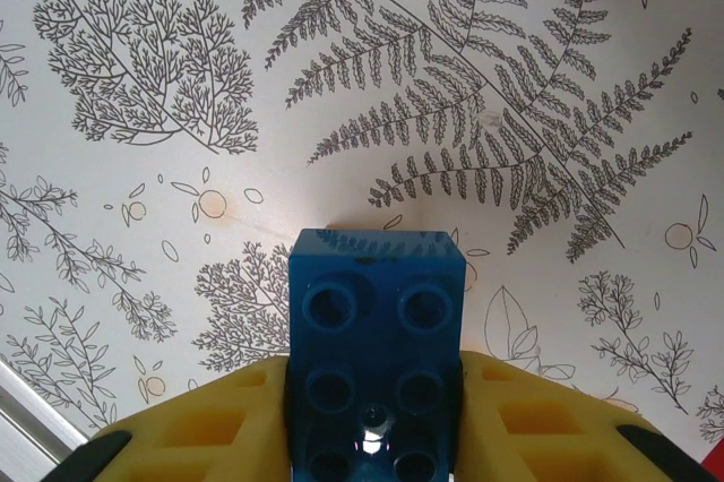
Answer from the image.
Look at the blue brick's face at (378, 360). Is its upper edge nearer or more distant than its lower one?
nearer
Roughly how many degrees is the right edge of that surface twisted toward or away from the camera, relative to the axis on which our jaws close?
1° toward
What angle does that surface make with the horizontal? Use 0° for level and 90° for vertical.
8°
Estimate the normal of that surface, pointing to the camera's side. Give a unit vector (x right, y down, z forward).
[-0.03, 0.15, -0.99]
